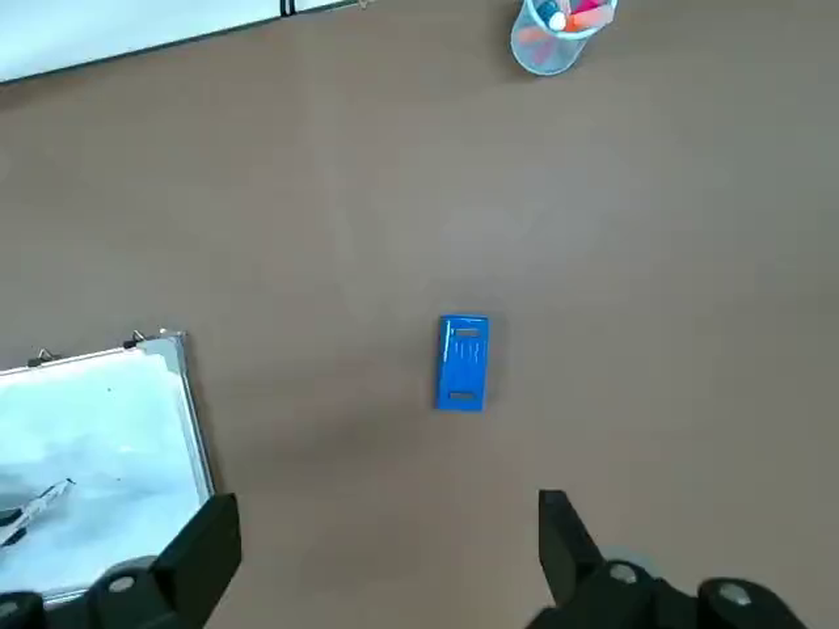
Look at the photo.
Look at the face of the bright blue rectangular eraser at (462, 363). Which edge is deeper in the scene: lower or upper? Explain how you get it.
Normal (right, down, forward): [0.00, 0.10, -1.00]
Result: Lower
